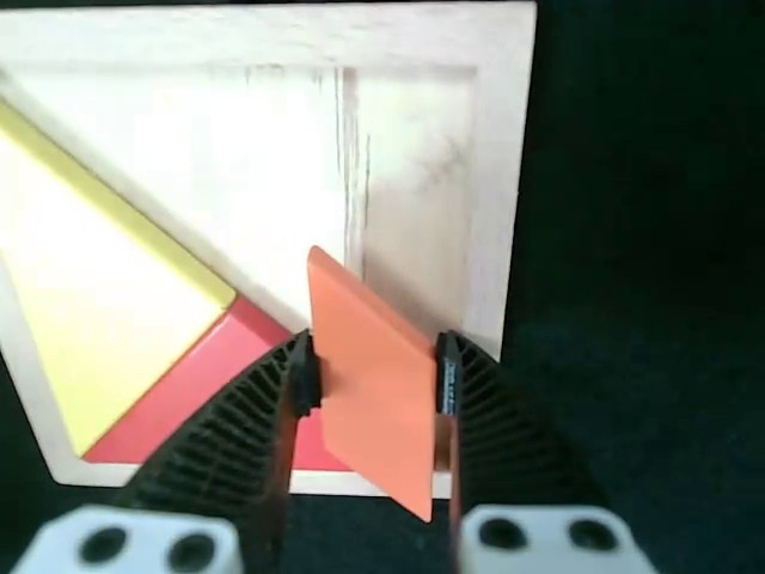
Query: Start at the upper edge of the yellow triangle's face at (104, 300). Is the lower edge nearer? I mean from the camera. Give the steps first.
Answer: Normal (right, down, forward): (-0.04, 0.47, -0.88)
Result: No.
